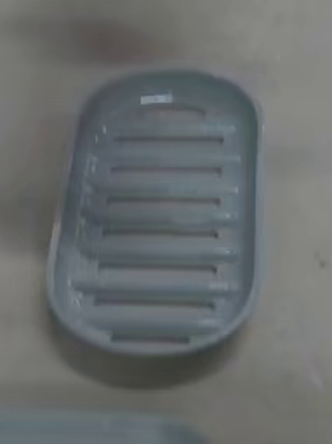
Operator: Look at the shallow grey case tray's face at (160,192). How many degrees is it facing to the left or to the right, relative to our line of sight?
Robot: to the left by 4 degrees
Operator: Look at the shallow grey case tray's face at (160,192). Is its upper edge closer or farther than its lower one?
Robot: farther
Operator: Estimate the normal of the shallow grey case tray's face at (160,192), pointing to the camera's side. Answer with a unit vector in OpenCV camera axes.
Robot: [-0.04, -0.67, -0.74]
